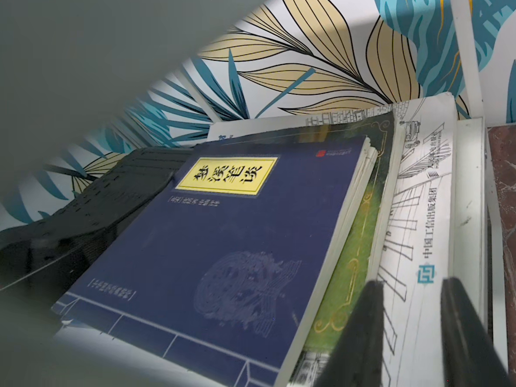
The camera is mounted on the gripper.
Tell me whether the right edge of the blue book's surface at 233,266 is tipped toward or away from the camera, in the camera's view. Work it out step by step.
Normal (right, down, forward): x=-0.58, y=-0.60, z=-0.56
Result: Toward.
